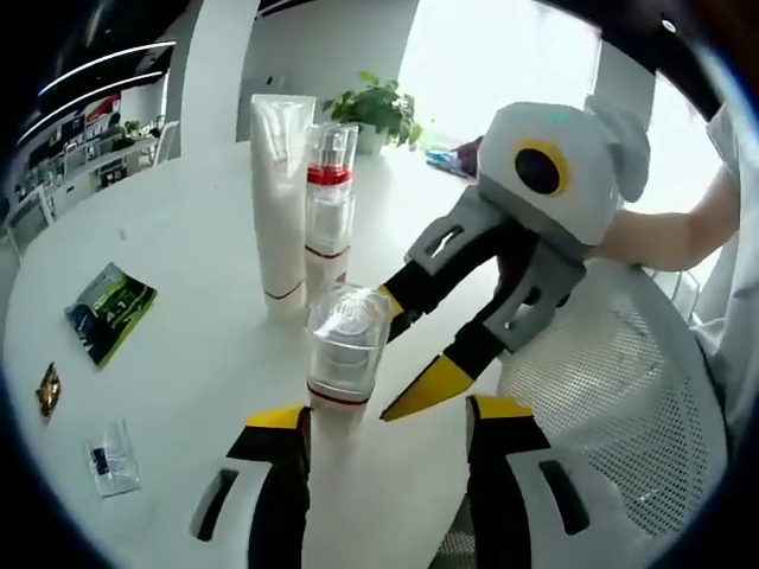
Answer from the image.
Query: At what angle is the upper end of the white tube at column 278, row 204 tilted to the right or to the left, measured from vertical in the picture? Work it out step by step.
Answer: Ends: upper column 285, row 94; lower column 286, row 315
Result: 0 deg.
